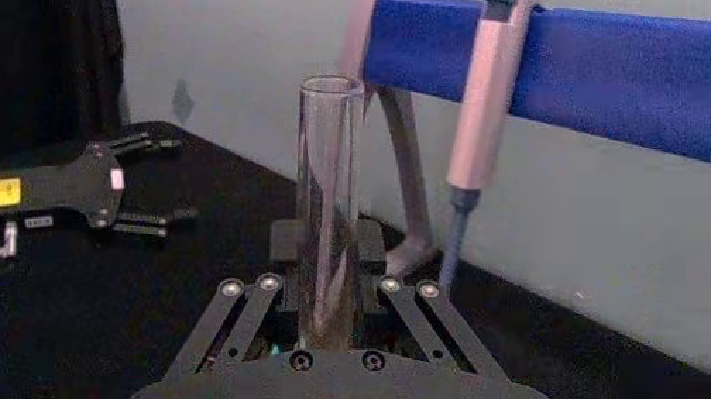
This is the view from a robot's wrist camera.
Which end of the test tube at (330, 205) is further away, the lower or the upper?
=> Lower
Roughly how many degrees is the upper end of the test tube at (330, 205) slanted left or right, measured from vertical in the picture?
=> 2 degrees right
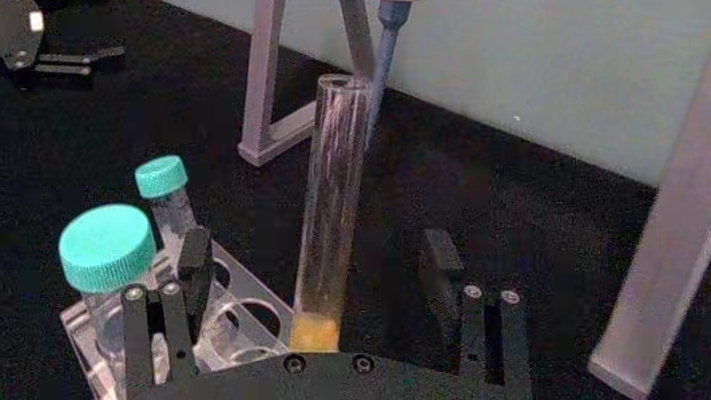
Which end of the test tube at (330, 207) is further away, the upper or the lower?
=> Lower
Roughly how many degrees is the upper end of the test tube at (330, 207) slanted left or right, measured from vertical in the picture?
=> 7 degrees right
